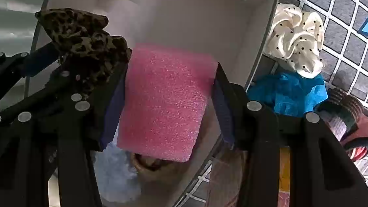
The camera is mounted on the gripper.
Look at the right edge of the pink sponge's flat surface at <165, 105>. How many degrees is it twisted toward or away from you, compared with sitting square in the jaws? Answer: 1 degree toward me
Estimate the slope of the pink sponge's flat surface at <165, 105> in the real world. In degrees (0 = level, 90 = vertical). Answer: 13 degrees
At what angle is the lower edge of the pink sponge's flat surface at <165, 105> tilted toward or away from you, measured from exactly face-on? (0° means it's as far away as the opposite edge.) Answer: 18 degrees away from me
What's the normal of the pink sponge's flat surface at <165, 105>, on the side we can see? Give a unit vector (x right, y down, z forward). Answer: (0.05, 0.30, -0.95)
